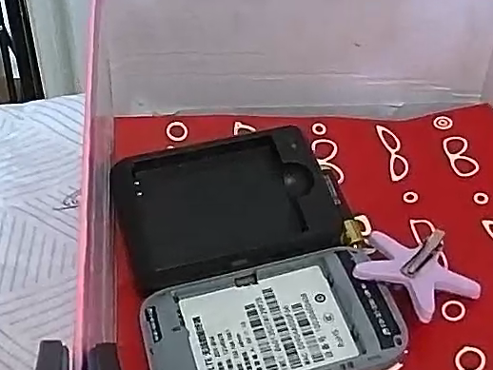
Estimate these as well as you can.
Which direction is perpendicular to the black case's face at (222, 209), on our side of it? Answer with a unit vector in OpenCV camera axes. (0.06, -0.60, -0.80)
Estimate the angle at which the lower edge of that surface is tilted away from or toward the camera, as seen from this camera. Toward by 35 degrees
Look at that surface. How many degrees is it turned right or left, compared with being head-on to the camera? Right by 2 degrees
